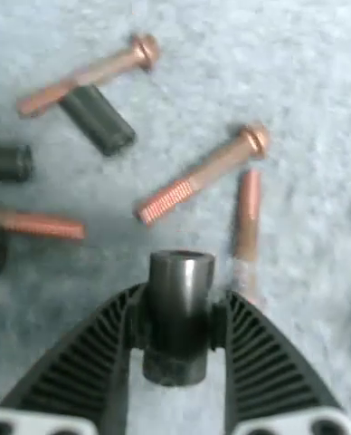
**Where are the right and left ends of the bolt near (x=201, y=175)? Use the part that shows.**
(x=267, y=130) and (x=138, y=219)

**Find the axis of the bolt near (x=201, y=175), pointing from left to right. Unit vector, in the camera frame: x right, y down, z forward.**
[0.78, -0.56, 0.26]

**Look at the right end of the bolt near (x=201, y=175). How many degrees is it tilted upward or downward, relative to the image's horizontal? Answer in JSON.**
{"direction": "up", "degrees": 35}

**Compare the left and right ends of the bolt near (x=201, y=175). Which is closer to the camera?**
left

